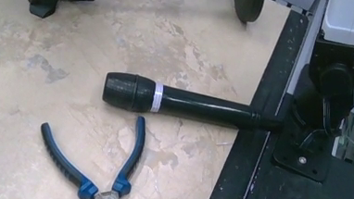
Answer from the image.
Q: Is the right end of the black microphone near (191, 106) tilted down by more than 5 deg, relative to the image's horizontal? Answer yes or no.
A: yes
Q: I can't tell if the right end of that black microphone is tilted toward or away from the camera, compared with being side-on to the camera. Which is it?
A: away from the camera
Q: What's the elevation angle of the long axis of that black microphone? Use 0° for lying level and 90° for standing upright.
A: 5 deg
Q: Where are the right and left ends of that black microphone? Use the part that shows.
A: (281, 127) and (104, 85)
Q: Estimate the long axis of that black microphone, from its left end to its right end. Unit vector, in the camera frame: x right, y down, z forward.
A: (0.95, 0.23, 0.19)
